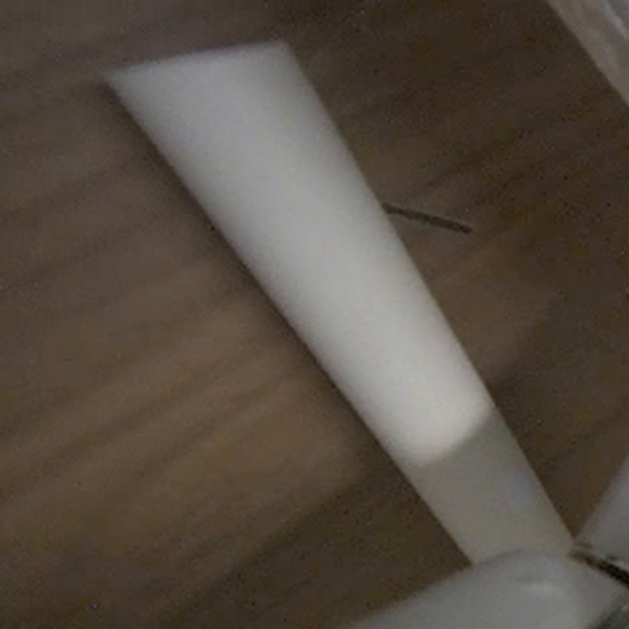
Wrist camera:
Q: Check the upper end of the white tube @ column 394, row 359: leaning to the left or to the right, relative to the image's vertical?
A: left
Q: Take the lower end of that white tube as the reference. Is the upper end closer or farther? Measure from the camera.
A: closer
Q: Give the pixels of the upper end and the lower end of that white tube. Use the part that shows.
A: column 191, row 54 and column 533, row 568
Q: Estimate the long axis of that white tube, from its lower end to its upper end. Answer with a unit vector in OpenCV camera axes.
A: [-0.47, -0.86, -0.19]
